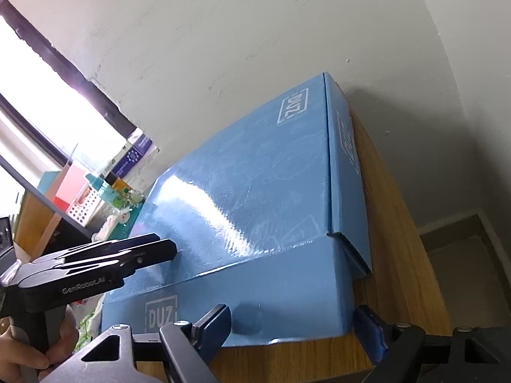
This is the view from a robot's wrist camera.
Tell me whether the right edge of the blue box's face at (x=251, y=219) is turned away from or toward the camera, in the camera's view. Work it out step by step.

Normal (right, down, forward): (-0.61, -0.62, -0.50)
Result: Toward

